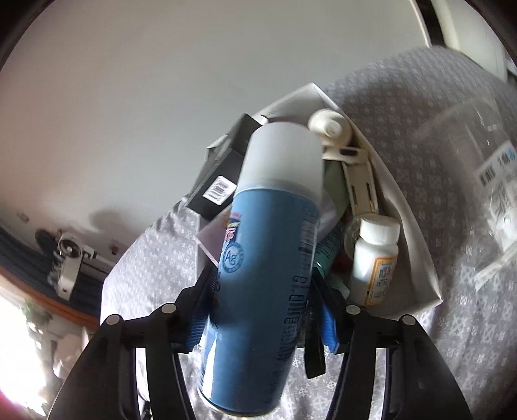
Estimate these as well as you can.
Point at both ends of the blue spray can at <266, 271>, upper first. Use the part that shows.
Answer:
<291, 123> and <234, 415>
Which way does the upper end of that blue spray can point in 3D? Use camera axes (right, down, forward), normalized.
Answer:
x=0.19, y=-0.95, z=0.26
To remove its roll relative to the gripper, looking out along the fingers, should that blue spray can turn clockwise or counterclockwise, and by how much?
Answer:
Turn it counterclockwise by 12°
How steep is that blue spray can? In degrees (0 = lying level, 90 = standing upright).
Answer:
9°
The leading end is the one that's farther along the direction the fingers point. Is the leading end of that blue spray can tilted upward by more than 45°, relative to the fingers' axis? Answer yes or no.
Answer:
Yes
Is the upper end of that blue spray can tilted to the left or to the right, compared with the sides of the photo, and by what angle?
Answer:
To the right by 11°
